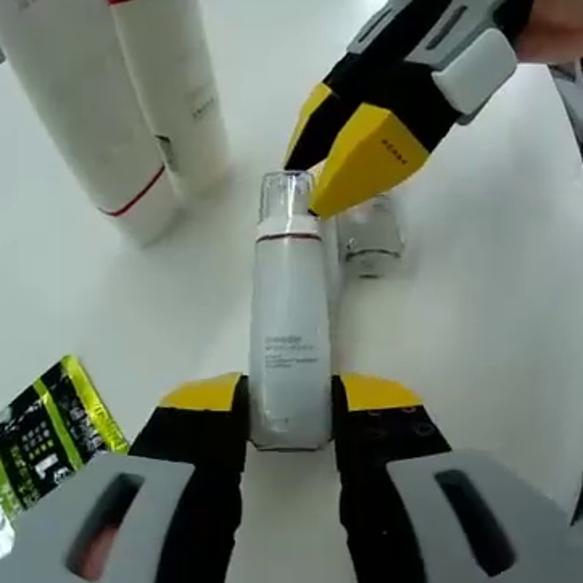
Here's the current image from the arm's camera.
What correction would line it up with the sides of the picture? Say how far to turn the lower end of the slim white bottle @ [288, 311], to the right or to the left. Turn it 1 deg left.
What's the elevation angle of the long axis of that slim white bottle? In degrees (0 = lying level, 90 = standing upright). 4 deg.
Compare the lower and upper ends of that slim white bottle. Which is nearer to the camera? Lower.
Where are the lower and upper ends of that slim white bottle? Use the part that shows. [290, 451] and [285, 171]
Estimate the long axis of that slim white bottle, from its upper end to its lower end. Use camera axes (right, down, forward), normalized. x=0.02, y=0.91, z=-0.40
